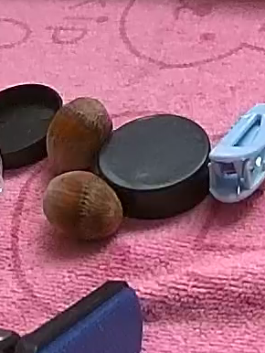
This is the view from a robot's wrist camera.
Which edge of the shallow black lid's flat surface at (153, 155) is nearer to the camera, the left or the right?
the right edge
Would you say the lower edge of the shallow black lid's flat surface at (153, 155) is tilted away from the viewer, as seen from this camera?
no
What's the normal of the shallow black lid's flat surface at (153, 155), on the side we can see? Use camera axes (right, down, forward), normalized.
x=-0.19, y=-0.73, z=-0.65
